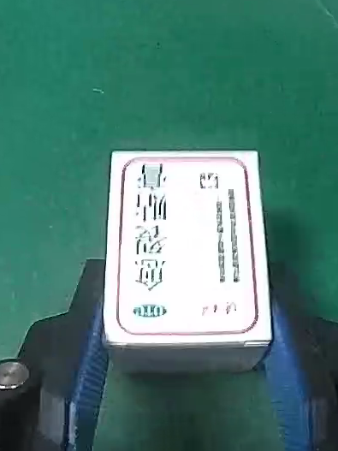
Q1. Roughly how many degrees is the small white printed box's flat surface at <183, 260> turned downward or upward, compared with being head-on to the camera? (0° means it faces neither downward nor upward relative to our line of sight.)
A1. 23° up.

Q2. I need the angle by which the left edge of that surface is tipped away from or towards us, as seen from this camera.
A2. 1° away.

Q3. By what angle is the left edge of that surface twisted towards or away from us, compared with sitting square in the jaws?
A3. 1° away.

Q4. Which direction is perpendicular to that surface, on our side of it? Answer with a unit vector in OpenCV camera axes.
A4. [-0.03, -0.45, -0.89]

